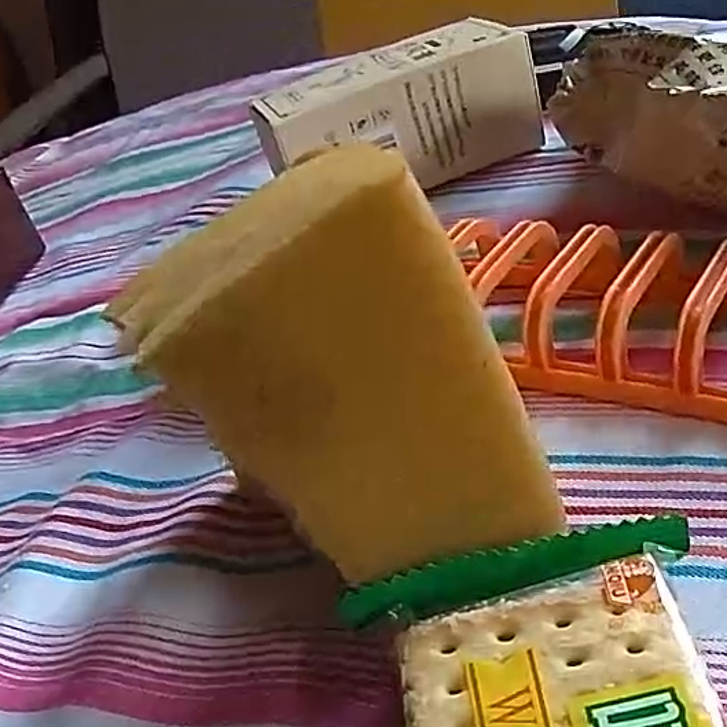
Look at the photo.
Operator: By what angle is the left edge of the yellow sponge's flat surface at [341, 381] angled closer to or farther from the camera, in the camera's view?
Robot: 5 deg closer to the camera
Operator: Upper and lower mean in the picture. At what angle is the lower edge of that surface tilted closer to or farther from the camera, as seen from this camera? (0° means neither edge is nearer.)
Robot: 12 deg farther from the camera
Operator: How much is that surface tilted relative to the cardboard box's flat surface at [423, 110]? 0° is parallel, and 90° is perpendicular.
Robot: 19 deg
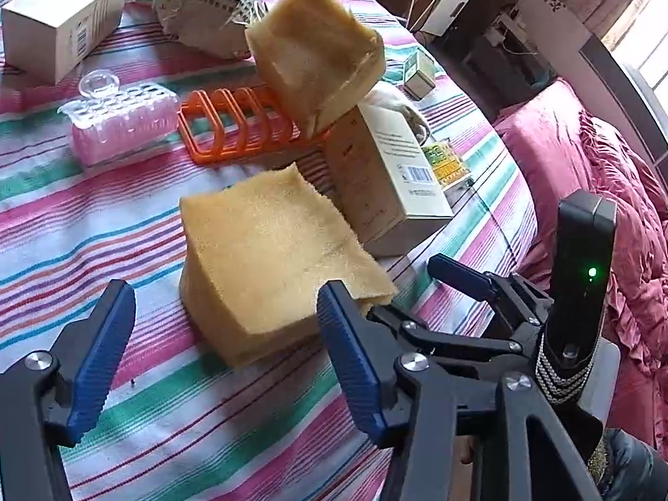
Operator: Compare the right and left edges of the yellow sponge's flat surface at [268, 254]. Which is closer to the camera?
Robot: the left edge
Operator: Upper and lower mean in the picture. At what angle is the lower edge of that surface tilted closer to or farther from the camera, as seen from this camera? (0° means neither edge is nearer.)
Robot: 26 deg closer to the camera
